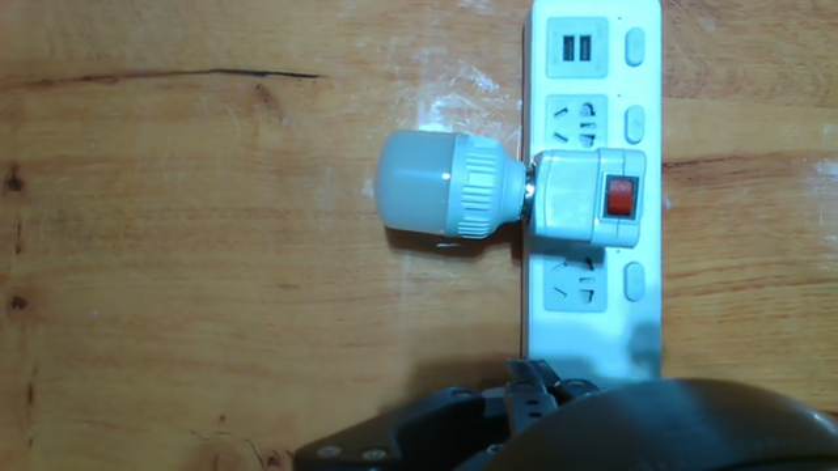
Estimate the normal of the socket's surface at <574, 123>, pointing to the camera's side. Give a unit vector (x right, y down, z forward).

[-0.06, -0.02, -1.00]

